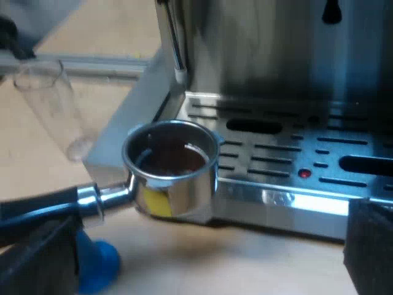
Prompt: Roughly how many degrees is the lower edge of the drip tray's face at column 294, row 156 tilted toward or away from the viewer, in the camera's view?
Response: Toward by 42 degrees

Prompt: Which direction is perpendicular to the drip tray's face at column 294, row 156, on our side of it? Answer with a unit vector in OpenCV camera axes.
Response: x=-0.17, y=-0.68, z=-0.71

